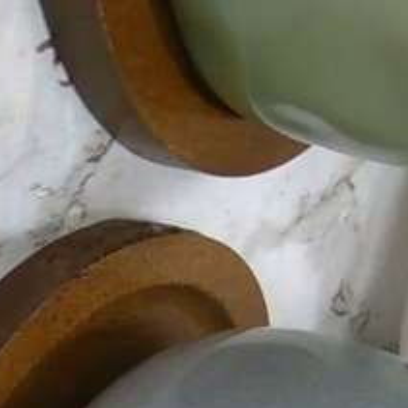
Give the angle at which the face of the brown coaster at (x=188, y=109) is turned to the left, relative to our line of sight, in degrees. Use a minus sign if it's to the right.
-51
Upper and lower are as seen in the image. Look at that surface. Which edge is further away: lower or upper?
lower
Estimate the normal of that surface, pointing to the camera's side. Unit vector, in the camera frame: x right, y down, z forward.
(0.77, 0.29, -0.57)
